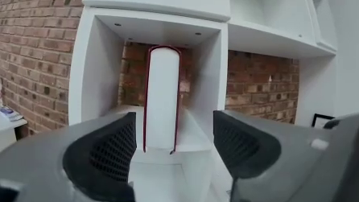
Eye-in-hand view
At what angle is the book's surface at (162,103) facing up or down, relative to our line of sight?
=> Down by 15°.
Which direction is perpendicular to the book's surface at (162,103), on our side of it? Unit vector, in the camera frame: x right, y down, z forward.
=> (0.06, 0.24, -0.97)
